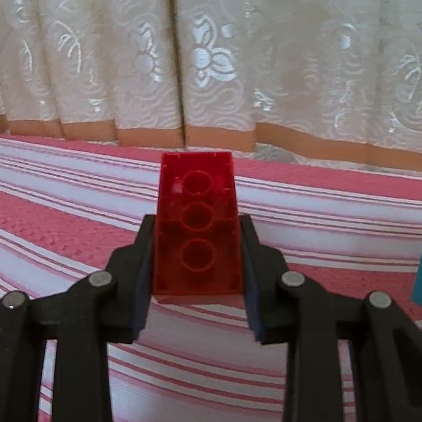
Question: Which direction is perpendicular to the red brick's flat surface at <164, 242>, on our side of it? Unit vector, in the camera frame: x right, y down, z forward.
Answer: [0.03, -0.47, -0.88]

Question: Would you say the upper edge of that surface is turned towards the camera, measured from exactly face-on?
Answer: No.

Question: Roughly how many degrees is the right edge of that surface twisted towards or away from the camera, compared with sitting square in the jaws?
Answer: 1° towards the camera.

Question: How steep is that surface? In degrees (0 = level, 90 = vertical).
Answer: 23°.

